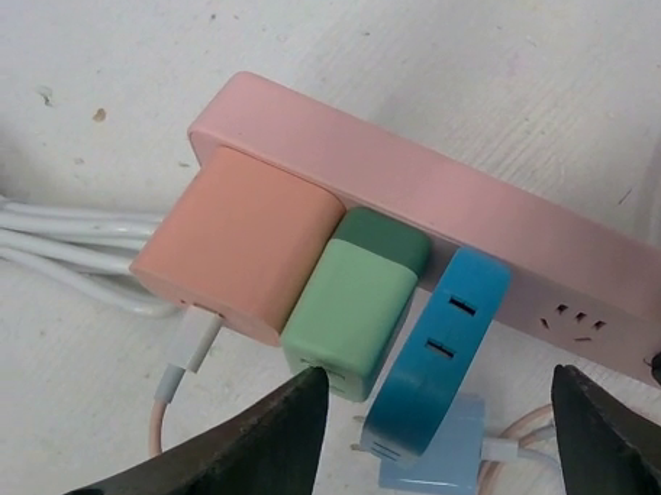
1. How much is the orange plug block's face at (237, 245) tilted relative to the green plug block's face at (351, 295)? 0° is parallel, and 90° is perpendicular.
3 degrees
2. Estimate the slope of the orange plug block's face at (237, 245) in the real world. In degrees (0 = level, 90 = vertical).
17 degrees
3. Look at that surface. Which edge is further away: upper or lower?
upper
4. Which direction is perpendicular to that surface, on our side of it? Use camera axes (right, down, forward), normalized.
x=-0.05, y=-0.34, z=-0.94
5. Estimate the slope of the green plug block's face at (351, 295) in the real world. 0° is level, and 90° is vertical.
20 degrees
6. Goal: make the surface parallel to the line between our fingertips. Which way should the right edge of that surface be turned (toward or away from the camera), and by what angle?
turn it toward the camera by 10 degrees
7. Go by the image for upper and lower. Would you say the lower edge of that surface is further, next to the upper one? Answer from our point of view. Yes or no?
no
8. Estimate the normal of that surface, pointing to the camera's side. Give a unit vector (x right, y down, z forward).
x=-0.04, y=-0.38, z=-0.92
